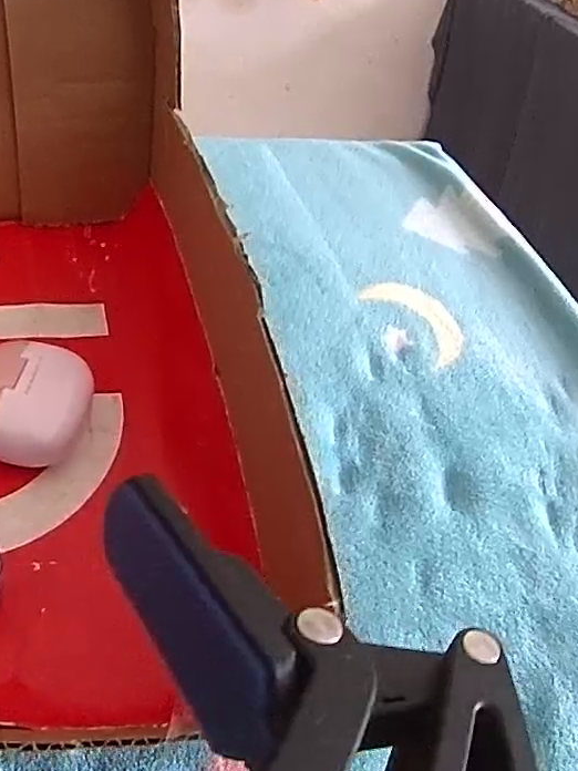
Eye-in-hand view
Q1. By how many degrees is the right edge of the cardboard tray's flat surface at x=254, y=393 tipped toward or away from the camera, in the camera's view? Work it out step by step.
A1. Normal (right, down, forward): [-0.93, 0.05, -0.35]
Result: 72° toward

